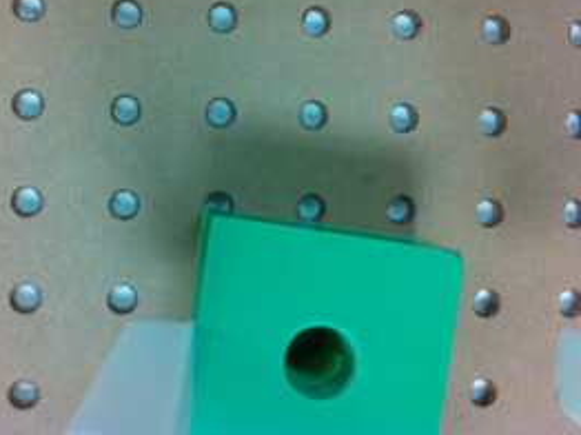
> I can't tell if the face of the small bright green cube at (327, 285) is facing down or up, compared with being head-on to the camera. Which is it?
down
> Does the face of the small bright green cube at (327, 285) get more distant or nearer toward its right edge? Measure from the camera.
more distant
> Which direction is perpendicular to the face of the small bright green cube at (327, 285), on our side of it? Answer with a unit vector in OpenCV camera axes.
[0.22, 0.10, -0.97]
